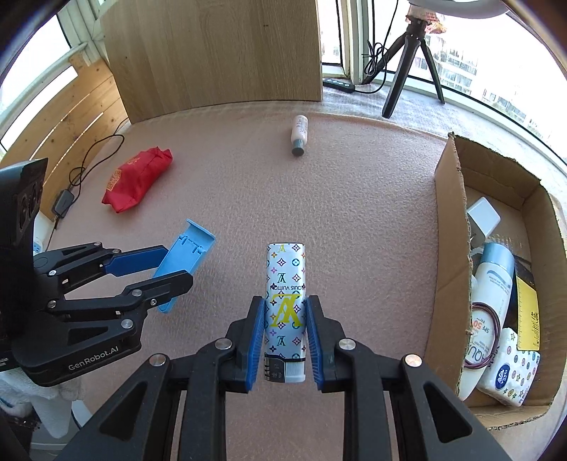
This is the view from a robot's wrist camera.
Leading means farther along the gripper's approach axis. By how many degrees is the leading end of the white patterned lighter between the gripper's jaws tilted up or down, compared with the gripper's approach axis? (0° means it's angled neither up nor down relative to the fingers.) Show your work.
Ends: upper (283, 242); lower (286, 382)
Axis, lower to upper (right, down, forward): (-0.02, -0.91, 0.41)
Fingers: (0.00, -0.19, 0.98)
Result: Up by 55°.
